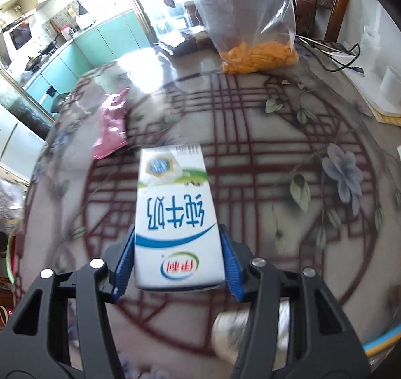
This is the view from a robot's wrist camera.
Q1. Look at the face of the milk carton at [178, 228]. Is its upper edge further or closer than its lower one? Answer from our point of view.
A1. Further

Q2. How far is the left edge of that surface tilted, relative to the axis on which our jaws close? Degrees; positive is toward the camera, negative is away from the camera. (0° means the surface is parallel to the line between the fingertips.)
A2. -4

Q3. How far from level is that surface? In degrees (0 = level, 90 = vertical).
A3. 18°

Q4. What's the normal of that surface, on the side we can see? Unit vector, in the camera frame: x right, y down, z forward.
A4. (0.03, -0.57, -0.82)

